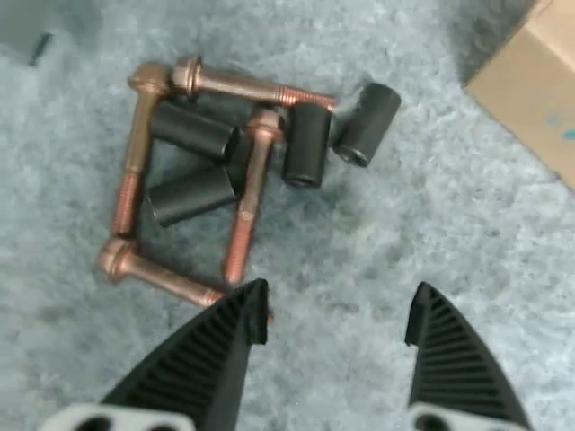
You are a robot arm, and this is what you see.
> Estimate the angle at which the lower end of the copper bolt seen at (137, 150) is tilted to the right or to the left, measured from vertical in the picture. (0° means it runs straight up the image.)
10 degrees left
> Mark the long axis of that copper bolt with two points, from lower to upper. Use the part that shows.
(121, 235) and (153, 62)
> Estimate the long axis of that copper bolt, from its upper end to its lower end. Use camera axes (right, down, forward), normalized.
[-0.16, 0.99, -0.06]
